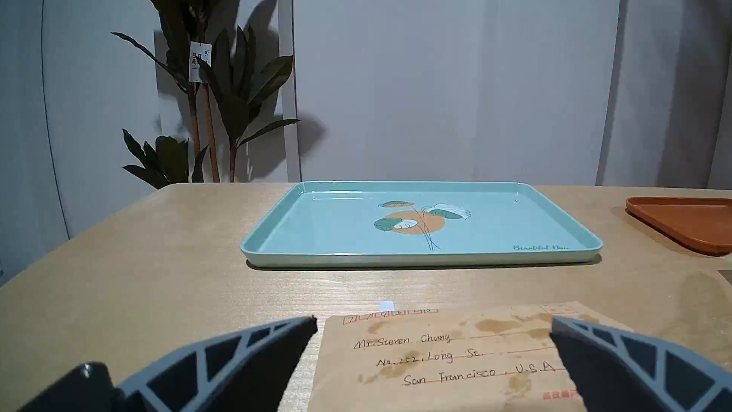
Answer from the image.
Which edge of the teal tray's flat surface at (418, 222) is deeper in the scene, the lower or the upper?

Upper.

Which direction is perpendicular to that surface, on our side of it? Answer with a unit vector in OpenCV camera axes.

[-0.04, -0.94, -0.33]

